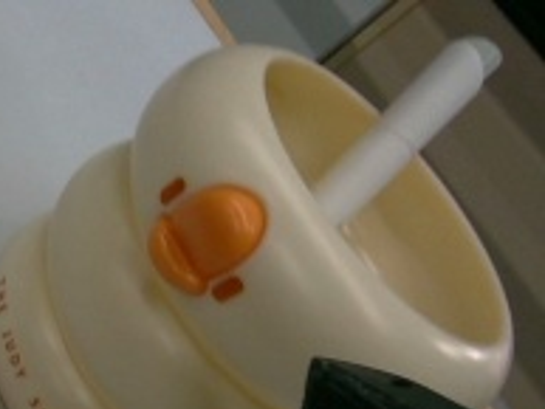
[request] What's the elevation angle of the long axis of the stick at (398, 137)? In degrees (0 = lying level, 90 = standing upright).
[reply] 37 degrees
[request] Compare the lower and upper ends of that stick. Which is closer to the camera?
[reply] lower
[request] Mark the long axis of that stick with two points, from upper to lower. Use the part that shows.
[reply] (490, 39) and (324, 217)
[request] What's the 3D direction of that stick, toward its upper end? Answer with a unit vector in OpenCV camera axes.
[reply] [0.55, -0.66, 0.51]
